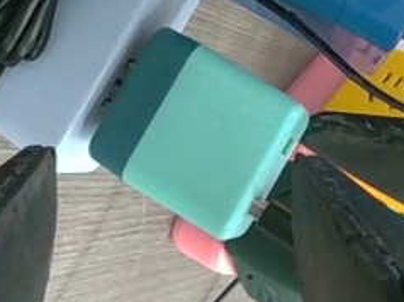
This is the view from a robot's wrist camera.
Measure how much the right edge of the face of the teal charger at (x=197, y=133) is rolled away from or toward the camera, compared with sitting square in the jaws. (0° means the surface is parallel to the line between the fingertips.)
toward by 13 degrees
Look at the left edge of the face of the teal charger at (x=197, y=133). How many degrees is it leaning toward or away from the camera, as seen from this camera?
away by 12 degrees
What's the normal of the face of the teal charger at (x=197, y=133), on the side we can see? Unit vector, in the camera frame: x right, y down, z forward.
[-0.20, -0.05, -0.98]
